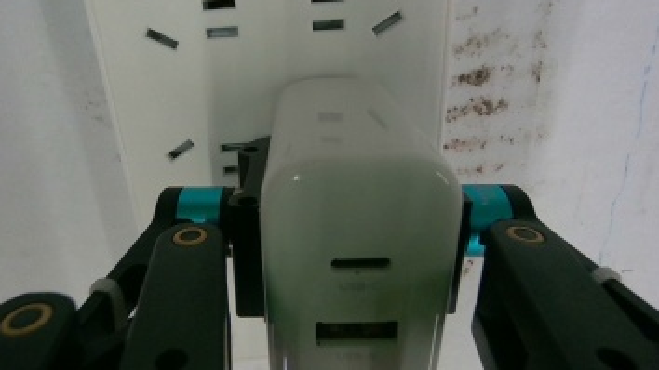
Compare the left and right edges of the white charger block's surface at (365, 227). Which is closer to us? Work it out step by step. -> Normal (right, down, forward): x=0.11, y=0.41, z=-0.91
Result: left
